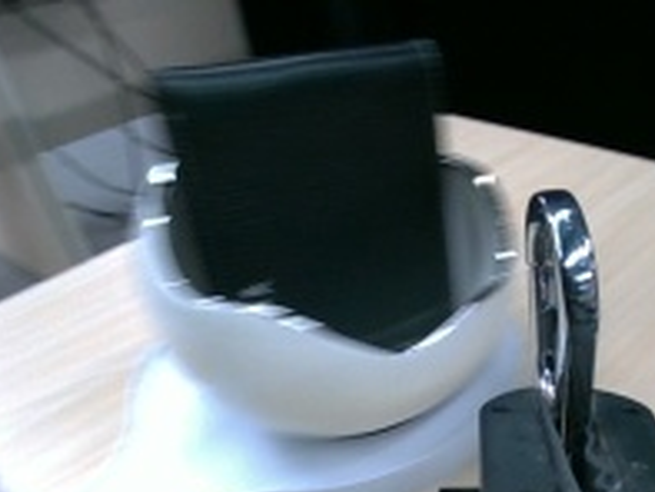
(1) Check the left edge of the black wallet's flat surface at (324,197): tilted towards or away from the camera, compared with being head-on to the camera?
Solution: towards
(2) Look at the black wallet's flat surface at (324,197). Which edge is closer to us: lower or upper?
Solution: upper
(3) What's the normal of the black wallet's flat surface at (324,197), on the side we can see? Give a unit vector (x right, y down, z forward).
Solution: [0.43, 0.21, -0.88]
